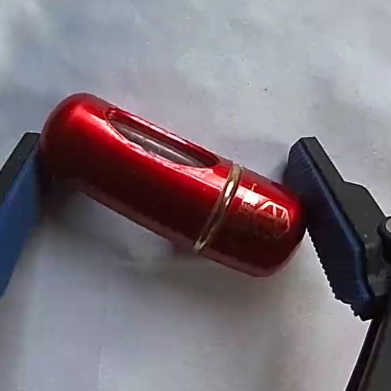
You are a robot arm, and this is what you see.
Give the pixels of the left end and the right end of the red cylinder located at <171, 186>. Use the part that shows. <49, 116> and <297, 246>
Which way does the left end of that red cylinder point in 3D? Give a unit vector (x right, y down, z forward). [-0.88, -0.46, -0.07]
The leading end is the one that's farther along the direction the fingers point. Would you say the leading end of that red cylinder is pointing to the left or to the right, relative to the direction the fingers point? to the left
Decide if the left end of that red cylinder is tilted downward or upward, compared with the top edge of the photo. upward
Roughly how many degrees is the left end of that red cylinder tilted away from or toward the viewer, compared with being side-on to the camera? 0°
